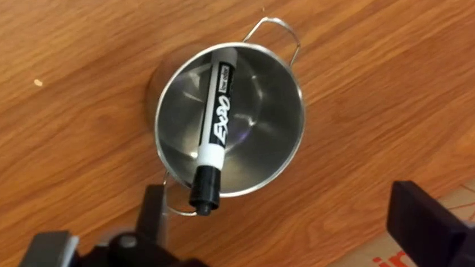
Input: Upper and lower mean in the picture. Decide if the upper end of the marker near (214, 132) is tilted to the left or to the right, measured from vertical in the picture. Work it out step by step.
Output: Ends: upper (226, 47); lower (202, 215)
Result: to the right
